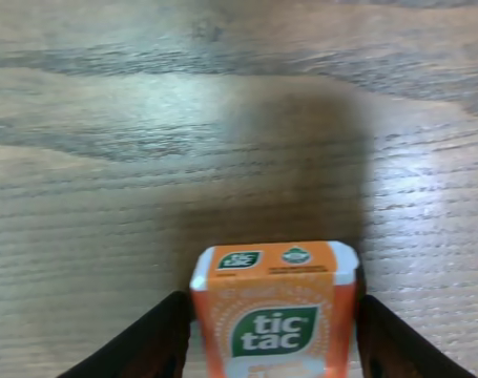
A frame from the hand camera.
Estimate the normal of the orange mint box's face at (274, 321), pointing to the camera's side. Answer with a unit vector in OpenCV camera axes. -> (-0.08, 0.32, -0.95)
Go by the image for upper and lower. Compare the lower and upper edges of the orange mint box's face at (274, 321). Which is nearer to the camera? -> Upper
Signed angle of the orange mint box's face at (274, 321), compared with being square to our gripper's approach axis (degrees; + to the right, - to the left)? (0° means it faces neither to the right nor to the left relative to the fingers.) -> 4
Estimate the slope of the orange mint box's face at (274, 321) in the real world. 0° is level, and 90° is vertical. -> 1 deg
